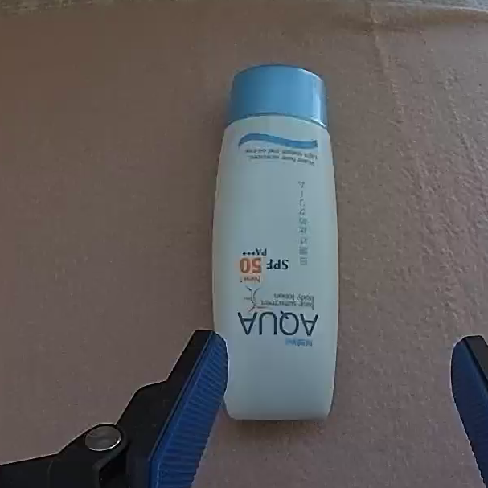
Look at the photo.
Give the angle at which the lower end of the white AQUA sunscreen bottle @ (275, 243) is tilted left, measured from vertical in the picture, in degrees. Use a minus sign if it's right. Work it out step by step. Ends: lower (279, 421); upper (276, 63)
Result: 0
